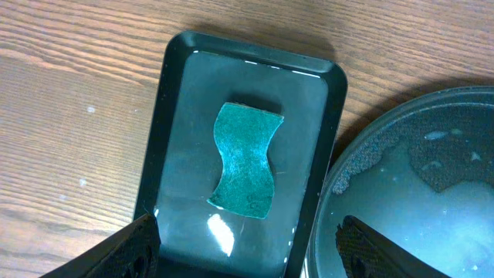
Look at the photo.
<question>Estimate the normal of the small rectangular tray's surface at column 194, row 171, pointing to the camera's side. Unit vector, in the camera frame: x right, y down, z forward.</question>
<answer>x=-0.05, y=0.06, z=-1.00</answer>
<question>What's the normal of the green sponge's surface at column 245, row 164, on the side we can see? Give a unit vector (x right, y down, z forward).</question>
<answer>x=-0.07, y=0.15, z=-0.99</answer>
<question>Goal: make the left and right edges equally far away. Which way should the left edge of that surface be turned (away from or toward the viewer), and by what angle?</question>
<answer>turn it 5° toward the viewer</answer>
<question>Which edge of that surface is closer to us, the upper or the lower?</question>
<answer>upper</answer>
